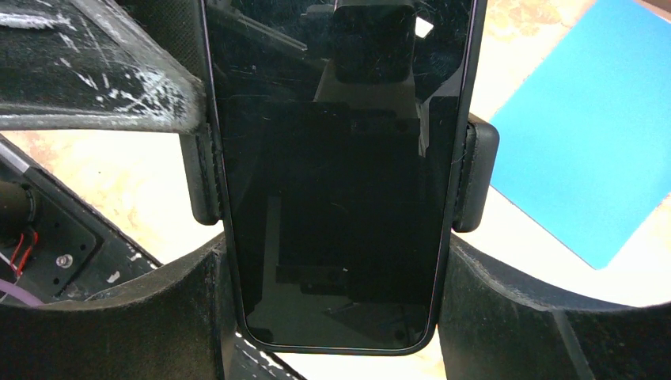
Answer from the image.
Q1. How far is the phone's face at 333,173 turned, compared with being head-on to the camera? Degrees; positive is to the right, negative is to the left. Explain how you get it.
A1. Normal (right, down, forward): (-0.05, 0.37, -0.93)
Result: -3

